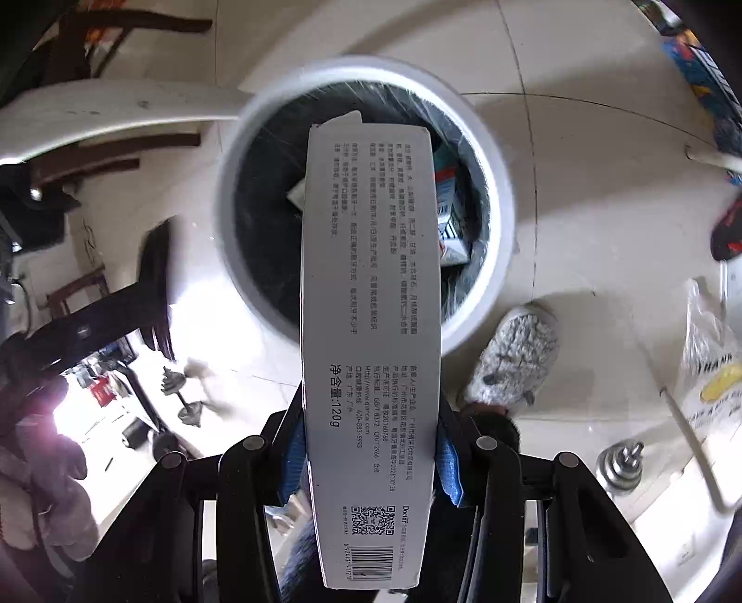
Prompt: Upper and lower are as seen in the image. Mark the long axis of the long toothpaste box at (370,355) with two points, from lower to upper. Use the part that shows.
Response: (374,589) and (365,117)

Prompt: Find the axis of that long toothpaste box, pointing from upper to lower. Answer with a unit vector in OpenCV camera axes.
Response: x=0.02, y=1.00, z=-0.04

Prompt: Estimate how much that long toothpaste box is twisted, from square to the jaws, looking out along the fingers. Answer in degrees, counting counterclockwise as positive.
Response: 1

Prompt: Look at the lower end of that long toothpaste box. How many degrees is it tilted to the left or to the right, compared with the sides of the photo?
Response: Right by 1°.

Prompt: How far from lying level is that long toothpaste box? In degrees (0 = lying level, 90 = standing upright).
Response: 25°.

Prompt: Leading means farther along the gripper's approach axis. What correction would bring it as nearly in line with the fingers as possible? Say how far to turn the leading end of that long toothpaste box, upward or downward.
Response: Turn it down by 75°.

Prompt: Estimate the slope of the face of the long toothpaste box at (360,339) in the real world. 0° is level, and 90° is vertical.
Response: 37°.

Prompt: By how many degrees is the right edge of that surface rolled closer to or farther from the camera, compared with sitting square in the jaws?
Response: Farther by 4°.

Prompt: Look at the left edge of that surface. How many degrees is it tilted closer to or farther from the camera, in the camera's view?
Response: Closer by 2°.

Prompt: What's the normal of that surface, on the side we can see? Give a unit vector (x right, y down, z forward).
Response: x=0.07, y=-0.05, z=-1.00

